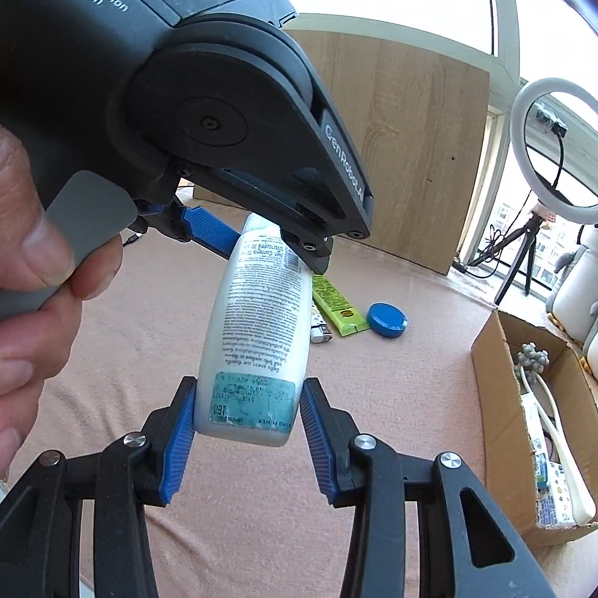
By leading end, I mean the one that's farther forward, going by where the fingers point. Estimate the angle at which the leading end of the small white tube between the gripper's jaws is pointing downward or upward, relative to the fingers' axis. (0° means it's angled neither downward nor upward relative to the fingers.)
42° upward.
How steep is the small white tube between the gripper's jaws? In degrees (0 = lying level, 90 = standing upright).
18°.
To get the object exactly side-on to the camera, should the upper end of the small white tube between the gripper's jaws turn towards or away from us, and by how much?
Turn it 35° towards us.
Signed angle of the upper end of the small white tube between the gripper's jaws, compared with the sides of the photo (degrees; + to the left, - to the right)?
-5
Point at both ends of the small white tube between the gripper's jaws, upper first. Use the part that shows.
(267,216) and (247,443)
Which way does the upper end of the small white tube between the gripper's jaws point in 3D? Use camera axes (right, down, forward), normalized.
[0.00, -0.81, 0.58]
